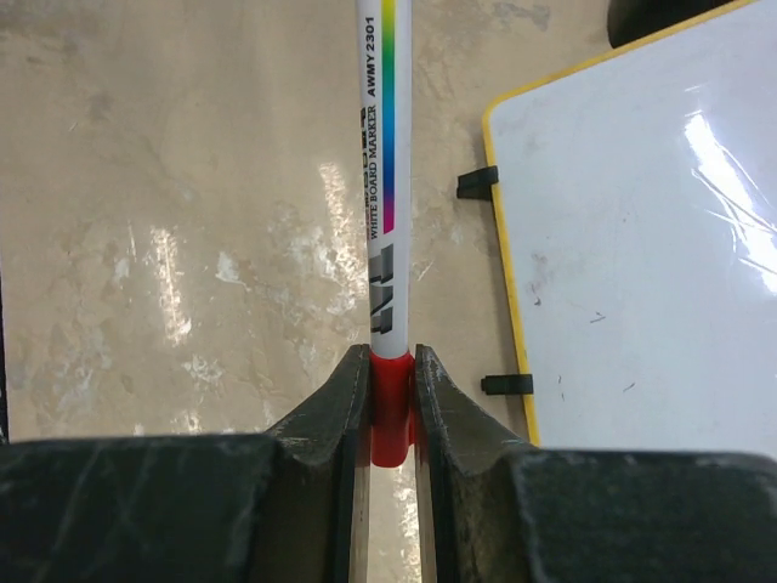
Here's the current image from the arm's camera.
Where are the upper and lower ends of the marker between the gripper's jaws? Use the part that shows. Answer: 383,0 and 392,467
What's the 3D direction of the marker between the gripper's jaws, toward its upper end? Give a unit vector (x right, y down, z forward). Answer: [-0.02, -0.88, -0.47]
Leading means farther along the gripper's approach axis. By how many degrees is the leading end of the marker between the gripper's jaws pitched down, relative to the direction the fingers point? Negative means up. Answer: -69
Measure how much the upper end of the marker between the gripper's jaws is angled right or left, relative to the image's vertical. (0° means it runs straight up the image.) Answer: left by 1 degree
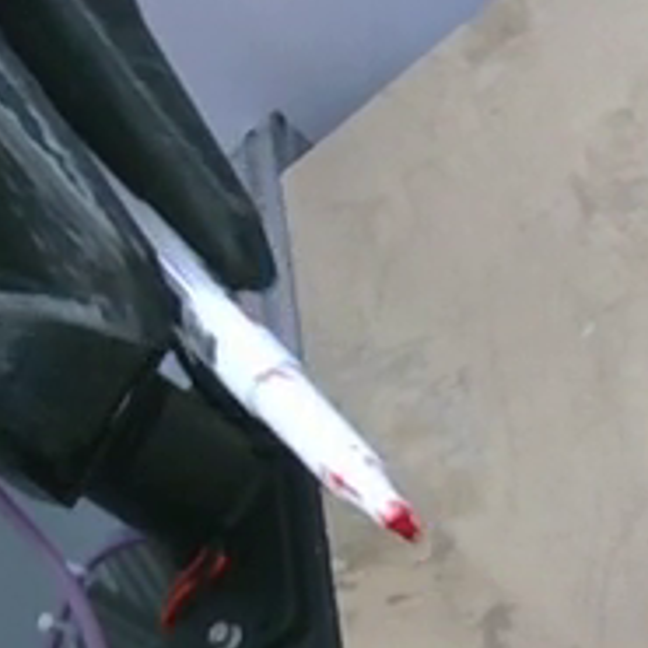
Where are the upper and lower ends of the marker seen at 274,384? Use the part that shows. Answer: 123,210 and 410,541
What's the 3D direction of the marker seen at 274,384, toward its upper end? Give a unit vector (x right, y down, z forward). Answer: [-0.55, -0.63, 0.55]
